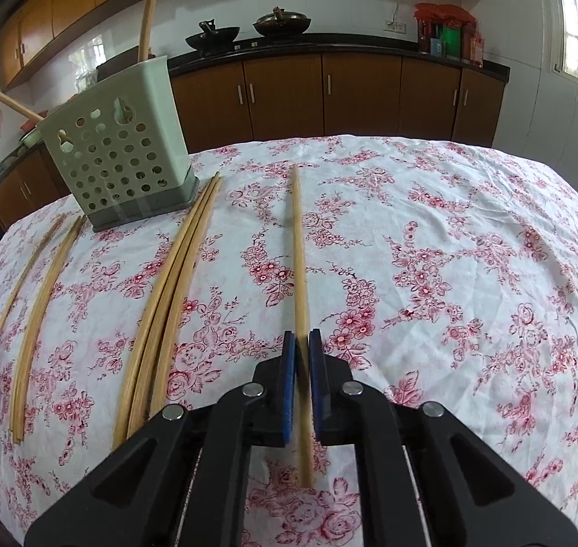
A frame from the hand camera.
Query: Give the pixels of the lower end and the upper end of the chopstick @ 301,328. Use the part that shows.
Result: 307,487 and 296,165
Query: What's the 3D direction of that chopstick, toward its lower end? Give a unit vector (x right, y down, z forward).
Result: [0.00, 0.75, -0.66]
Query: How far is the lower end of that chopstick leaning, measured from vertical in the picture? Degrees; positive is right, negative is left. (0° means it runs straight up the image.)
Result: 2
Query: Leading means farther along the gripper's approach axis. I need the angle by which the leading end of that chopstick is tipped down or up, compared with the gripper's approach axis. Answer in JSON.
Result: {"direction": "up", "degrees": 34}
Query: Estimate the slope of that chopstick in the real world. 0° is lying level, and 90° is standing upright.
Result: 1 degree
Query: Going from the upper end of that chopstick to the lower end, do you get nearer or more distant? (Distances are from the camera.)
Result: Nearer
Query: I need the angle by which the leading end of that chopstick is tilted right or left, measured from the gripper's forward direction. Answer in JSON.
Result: {"direction": "left", "degrees": 2}
